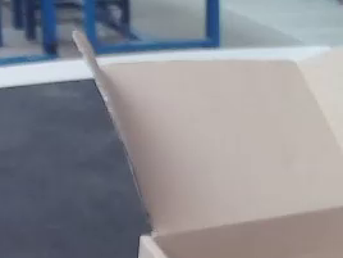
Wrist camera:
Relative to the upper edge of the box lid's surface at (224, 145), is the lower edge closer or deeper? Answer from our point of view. closer
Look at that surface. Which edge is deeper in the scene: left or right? the right edge
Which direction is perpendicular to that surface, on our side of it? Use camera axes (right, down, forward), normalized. (0.26, -0.60, -0.75)
